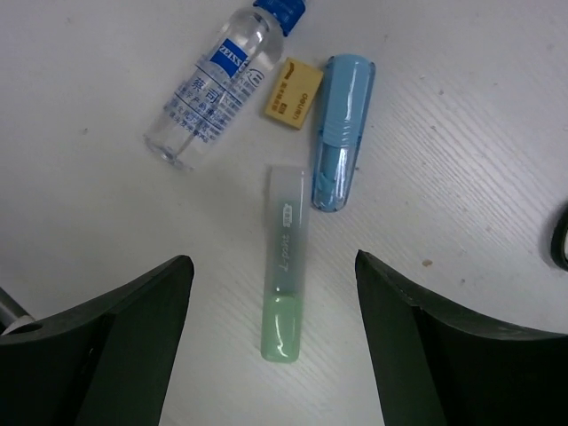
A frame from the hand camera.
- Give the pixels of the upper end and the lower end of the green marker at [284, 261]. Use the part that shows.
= [289, 167] and [280, 362]
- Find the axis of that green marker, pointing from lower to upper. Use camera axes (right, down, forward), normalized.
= [0.04, -0.99, -0.11]
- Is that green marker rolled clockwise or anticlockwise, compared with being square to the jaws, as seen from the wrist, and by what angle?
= clockwise by 4°
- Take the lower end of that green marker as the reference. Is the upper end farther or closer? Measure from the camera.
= closer
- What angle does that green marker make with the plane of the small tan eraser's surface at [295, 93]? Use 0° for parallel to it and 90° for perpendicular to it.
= 2°
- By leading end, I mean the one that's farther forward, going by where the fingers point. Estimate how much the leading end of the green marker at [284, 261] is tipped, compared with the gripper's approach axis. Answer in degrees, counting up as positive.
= 46
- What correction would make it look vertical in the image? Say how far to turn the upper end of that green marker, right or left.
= turn it left by 2°
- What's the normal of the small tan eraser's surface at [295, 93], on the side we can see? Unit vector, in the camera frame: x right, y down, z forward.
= [-0.04, 0.14, -0.99]
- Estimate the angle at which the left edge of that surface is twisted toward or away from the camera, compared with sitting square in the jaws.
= away by 2°
